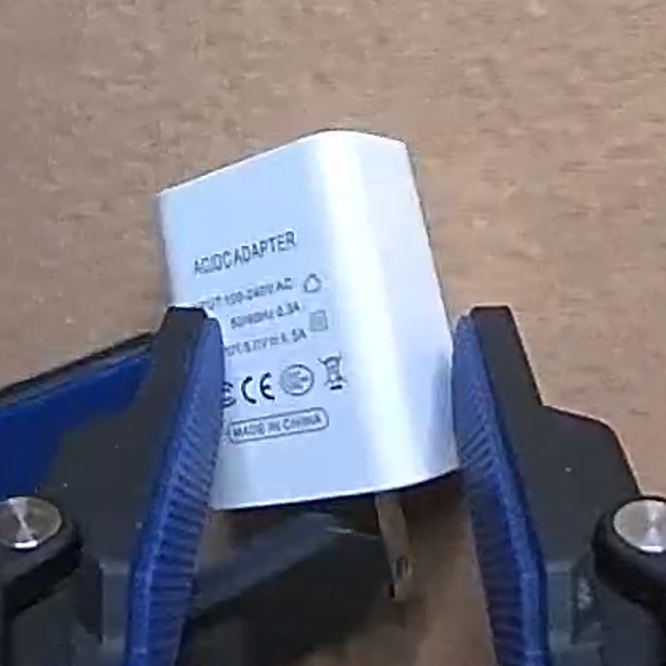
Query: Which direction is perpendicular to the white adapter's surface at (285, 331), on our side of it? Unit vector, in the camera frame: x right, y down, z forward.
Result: (-0.53, -0.03, -0.85)
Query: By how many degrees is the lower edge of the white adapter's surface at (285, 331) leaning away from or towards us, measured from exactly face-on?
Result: towards us by 3°
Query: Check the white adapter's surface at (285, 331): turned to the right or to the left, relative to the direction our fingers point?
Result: to the left
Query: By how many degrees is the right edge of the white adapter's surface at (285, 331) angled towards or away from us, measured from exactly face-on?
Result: towards us by 35°
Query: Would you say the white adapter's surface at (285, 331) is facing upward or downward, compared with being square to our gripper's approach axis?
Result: upward
